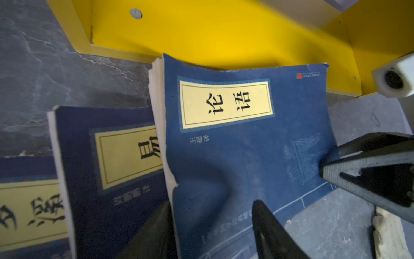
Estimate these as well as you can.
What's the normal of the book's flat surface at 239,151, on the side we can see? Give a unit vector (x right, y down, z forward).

[0.40, -0.13, -0.91]

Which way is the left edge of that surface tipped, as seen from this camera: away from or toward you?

Toward

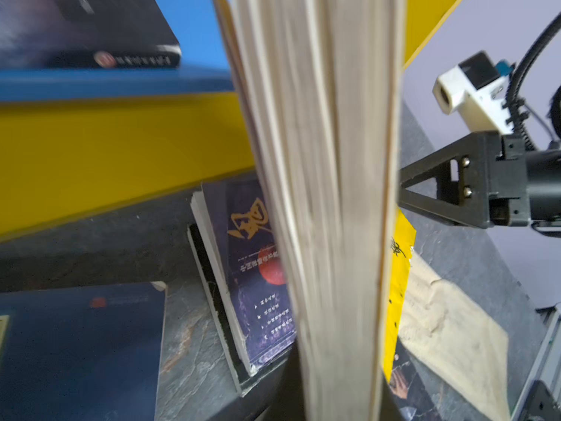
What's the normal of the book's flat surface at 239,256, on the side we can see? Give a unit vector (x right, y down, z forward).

[0.45, -0.32, -0.84]

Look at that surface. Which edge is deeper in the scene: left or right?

Right

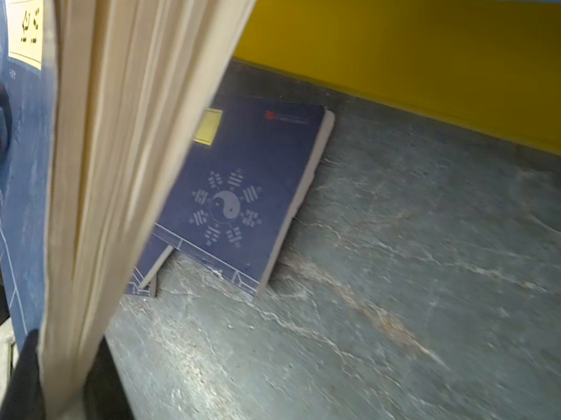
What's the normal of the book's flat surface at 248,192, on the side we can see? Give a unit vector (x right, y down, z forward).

[-0.39, -0.20, -0.90]

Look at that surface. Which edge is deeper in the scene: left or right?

Left

